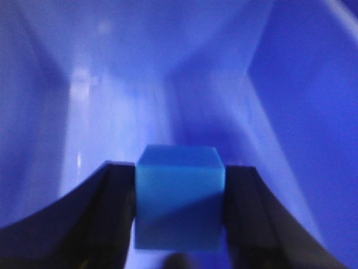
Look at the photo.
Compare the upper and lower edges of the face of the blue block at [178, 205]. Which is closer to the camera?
upper
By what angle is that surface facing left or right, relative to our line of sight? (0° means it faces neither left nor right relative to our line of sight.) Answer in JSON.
{"direction": "left", "degrees": 1}
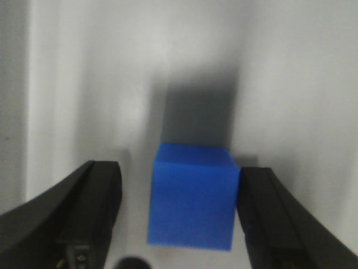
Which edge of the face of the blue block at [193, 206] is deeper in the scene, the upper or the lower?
lower
